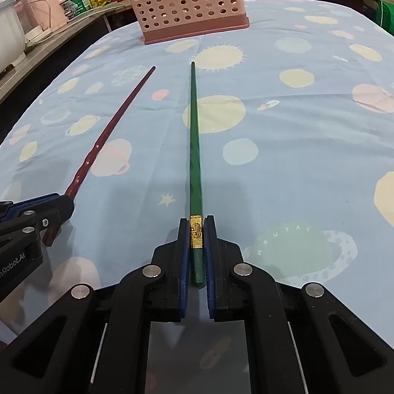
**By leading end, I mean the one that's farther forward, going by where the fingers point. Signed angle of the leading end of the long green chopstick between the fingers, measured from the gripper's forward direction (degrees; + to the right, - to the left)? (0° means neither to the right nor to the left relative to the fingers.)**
-2

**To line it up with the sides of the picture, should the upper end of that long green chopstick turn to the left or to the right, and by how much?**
turn it to the right by 1 degree

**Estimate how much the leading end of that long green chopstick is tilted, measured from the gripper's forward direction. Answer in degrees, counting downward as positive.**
-35

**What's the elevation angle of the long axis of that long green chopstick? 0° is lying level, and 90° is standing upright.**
2 degrees

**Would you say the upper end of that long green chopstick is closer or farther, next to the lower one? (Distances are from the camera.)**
farther

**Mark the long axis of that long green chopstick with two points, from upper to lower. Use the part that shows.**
192,61 and 198,288

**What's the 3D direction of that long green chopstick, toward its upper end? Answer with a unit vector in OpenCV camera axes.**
x=-0.02, y=-0.83, z=0.55

